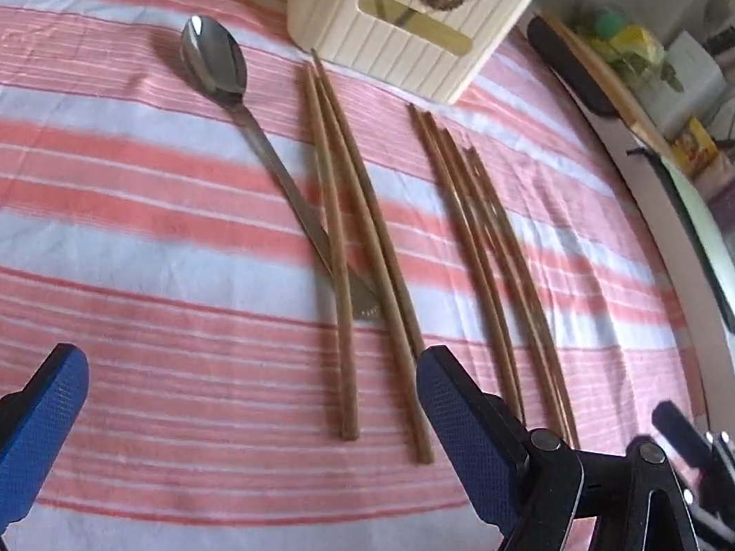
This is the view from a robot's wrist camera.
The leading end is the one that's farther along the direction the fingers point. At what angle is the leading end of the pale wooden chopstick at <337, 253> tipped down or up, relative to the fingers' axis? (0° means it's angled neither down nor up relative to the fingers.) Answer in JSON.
{"direction": "up", "degrees": 42}
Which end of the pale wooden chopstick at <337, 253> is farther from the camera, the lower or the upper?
upper
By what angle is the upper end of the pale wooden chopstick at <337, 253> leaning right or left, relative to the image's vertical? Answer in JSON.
{"direction": "left", "degrees": 7}
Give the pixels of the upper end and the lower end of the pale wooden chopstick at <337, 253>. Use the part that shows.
<309, 66> and <353, 440>
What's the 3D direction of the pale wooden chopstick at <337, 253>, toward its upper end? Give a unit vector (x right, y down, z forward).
x=-0.13, y=-0.89, z=0.44
